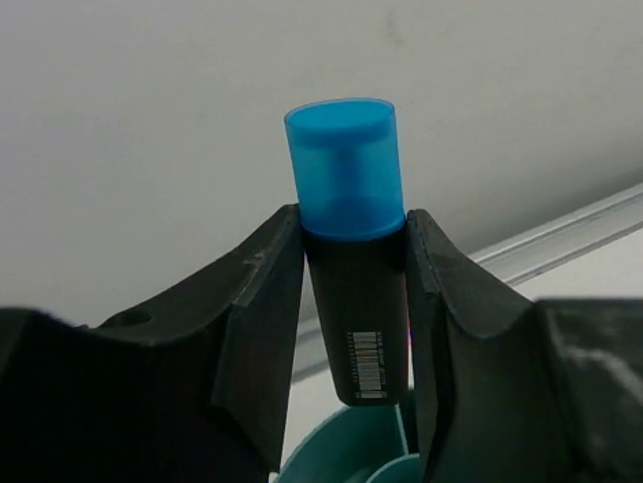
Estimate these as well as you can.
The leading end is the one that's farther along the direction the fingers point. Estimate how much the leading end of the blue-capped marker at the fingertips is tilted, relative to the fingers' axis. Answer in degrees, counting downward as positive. -63
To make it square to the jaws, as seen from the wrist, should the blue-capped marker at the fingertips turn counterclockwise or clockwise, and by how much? turn it CW by 4 deg
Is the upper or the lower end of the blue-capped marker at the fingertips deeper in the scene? lower
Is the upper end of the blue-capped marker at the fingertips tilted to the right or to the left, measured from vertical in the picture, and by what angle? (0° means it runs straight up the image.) left by 6 deg
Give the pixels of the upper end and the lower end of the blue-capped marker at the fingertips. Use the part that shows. (x=341, y=100) and (x=371, y=406)
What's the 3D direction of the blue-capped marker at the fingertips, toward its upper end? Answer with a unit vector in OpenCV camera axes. x=-0.11, y=-0.84, z=-0.53
